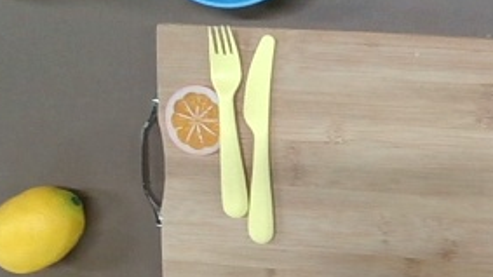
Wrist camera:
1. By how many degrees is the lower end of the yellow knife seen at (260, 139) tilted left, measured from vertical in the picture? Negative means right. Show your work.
Ends: lower (262, 243); upper (257, 35)
Result: -1
